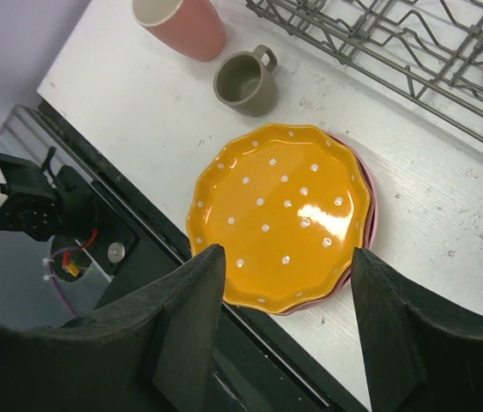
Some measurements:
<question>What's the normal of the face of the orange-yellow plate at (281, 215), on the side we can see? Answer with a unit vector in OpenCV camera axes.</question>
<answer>[-0.45, -0.25, -0.86]</answer>
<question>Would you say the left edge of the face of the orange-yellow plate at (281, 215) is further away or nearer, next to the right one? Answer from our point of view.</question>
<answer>Further away</answer>
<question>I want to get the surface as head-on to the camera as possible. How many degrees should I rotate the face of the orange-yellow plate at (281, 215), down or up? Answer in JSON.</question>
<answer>{"turn": "down", "degrees": 14}</answer>
